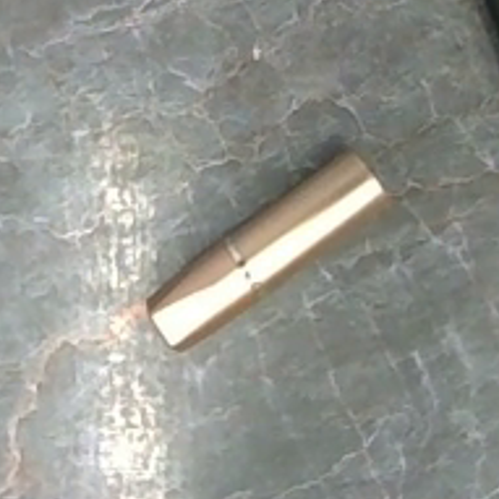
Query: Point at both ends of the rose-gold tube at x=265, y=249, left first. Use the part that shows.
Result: x=157, y=334 and x=369, y=168
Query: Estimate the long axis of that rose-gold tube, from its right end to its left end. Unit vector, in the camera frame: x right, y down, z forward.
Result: x=-0.80, y=0.60, z=0.09
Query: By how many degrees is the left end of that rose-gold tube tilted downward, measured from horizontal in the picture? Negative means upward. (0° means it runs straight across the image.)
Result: 38
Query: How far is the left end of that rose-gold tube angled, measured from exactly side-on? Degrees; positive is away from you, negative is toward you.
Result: 4
